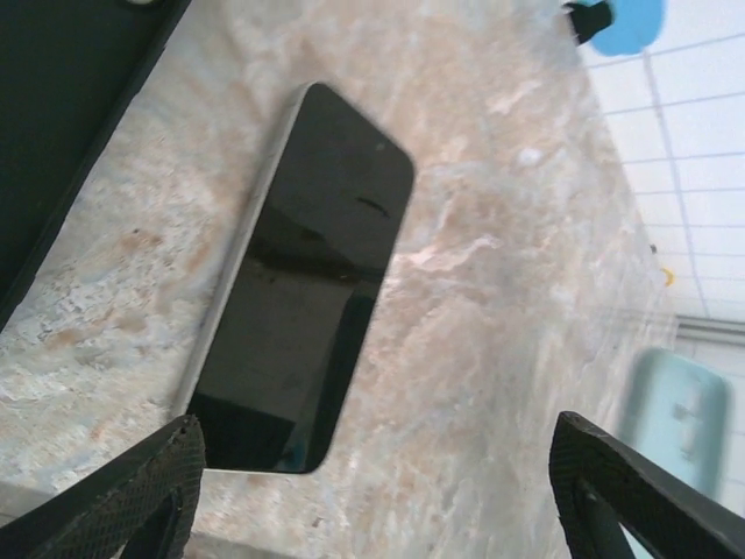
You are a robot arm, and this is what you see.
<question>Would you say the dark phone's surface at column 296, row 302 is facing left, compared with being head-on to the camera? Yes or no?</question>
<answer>no</answer>
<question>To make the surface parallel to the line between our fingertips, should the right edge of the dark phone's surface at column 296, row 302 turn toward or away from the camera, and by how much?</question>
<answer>turn it 45° toward the camera</answer>
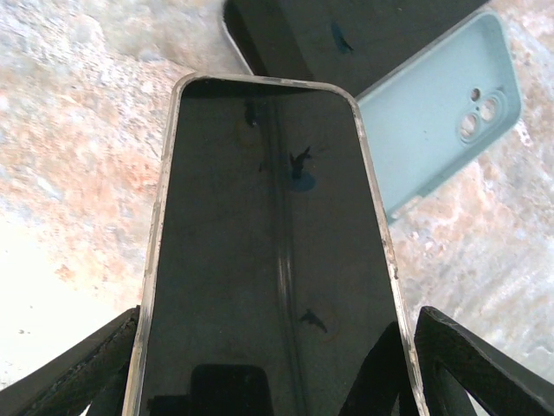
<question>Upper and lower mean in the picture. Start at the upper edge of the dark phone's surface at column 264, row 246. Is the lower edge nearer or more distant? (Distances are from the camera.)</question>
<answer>nearer</answer>
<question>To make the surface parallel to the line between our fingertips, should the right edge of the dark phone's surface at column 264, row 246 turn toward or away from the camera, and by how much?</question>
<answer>turn it 12° toward the camera</answer>
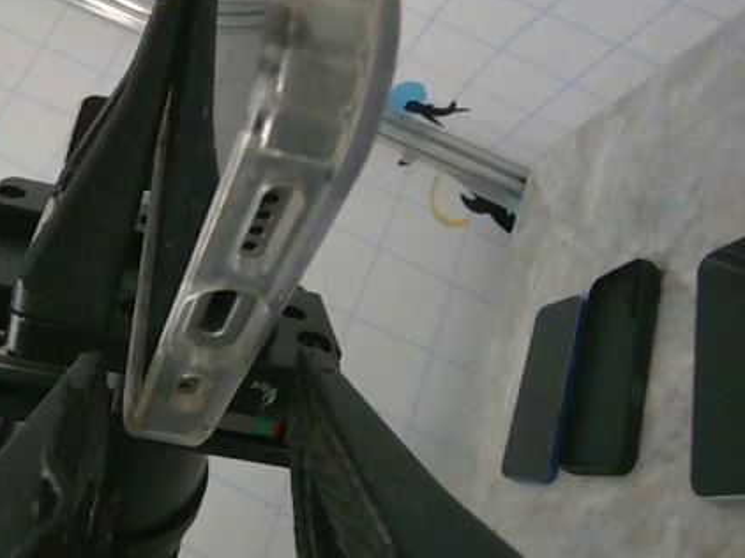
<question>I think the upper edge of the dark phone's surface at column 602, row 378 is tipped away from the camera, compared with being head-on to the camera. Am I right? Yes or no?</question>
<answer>yes</answer>
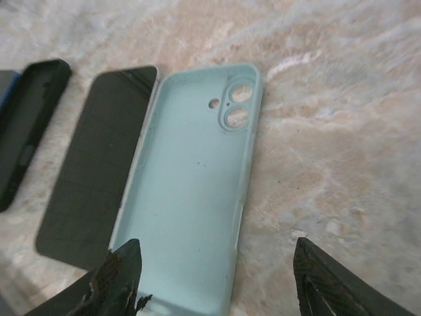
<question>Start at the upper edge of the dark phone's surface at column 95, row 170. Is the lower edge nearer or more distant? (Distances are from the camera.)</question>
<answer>nearer</answer>
